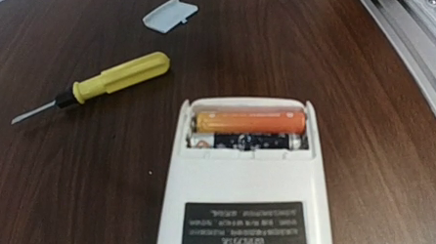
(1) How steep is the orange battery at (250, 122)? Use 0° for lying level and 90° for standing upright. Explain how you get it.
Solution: Ends: left (195, 122); right (305, 122)
Axis, right to left (right, down, forward): (-1.00, 0.00, 0.09)
Up: (-0.17, -0.64, -0.75)
Result: 6 degrees
